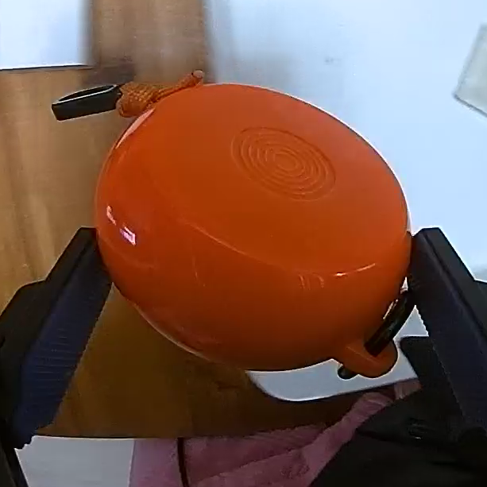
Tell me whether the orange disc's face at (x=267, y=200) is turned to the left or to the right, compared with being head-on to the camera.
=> Right
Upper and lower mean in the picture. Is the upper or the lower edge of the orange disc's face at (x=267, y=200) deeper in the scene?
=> Upper
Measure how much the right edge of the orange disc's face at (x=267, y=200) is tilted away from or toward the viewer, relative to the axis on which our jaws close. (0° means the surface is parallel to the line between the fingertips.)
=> Away by 14°
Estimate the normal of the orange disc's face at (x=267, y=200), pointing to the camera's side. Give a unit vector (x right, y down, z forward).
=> [0.24, -0.53, -0.81]
